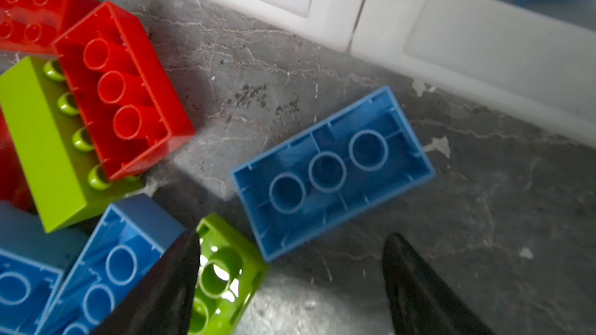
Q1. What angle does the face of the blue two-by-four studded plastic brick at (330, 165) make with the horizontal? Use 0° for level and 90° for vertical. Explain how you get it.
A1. Normal (right, down, forward): x=-0.15, y=0.16, z=-0.98
Up: x=-0.15, y=0.14, z=-0.98
Result: 1 degree.

